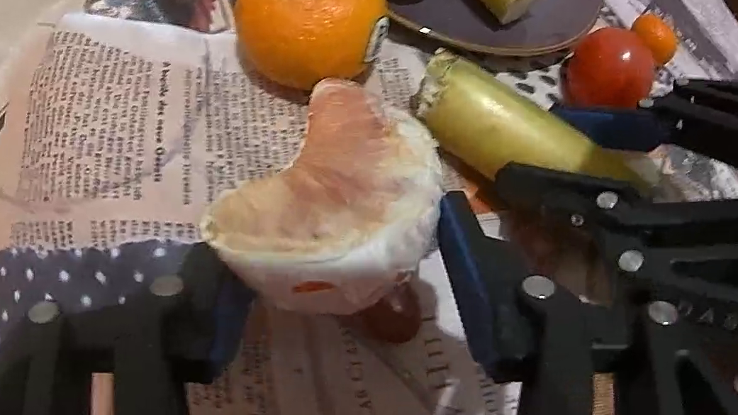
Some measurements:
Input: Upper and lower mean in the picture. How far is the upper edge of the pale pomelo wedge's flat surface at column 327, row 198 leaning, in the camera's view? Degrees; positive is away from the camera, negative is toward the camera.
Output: 49
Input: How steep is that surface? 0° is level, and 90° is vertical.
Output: 28 degrees
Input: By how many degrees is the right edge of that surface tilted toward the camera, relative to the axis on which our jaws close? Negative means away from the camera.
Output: -5
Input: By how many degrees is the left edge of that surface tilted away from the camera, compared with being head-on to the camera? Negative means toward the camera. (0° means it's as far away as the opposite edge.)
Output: -6
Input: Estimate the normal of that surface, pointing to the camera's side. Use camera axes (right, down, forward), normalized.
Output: [0.12, -0.74, -0.66]
